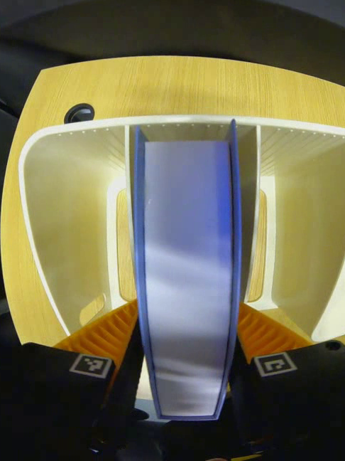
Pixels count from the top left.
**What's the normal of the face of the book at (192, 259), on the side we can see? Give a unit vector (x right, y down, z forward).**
[-0.10, 0.07, -0.99]

